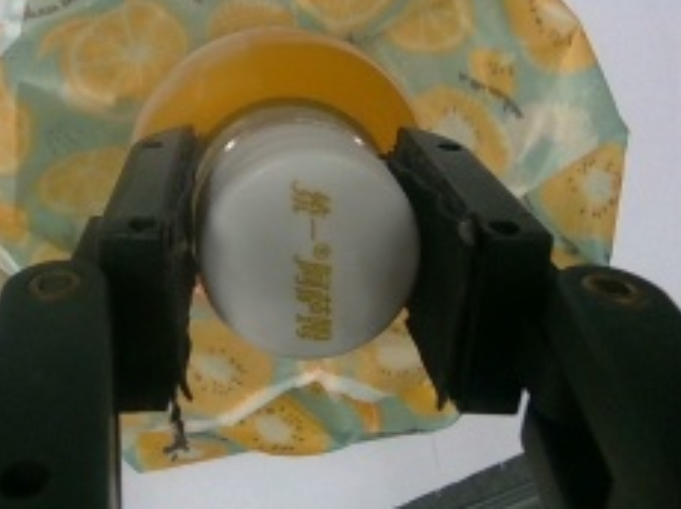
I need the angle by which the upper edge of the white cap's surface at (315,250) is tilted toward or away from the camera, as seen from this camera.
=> toward by 19 deg
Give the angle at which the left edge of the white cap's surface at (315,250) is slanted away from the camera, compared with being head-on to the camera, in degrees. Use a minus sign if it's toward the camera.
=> -9
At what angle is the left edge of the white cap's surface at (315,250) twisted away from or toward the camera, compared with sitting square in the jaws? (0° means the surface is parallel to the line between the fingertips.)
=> toward by 1 deg
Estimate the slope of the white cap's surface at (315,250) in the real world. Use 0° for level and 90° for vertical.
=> 9 deg
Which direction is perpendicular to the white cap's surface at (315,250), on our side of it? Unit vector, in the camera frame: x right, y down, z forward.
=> x=0.19, y=0.33, z=-0.93
